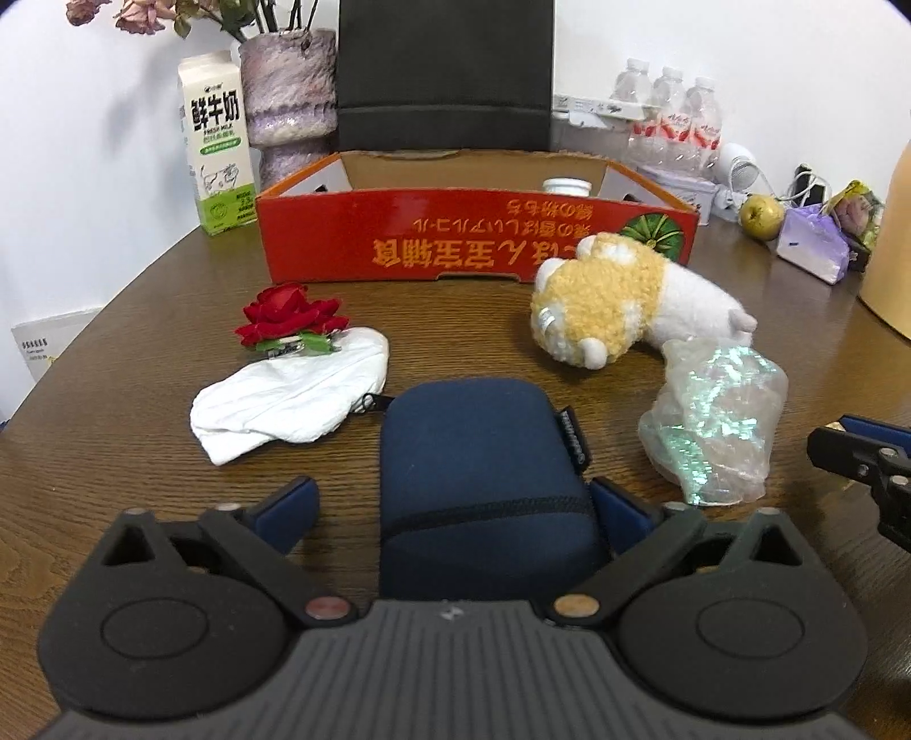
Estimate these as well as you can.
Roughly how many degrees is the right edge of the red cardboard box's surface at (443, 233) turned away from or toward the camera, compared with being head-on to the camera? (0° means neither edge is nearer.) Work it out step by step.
Normal (right, down, forward): x=-0.02, y=0.64, z=-0.77
Result: 3 deg toward the camera
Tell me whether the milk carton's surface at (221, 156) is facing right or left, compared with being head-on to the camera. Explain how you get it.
Normal (right, down, forward): x=0.65, y=0.45, z=-0.61
Result: right
